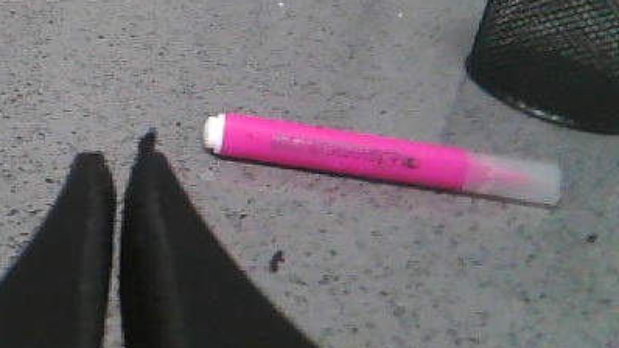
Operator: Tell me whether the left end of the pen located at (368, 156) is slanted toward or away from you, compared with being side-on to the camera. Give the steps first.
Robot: Ends: left (204, 130); right (559, 187)
Axis, right to left (right, down, forward): [-0.96, -0.12, -0.25]
Result: Toward
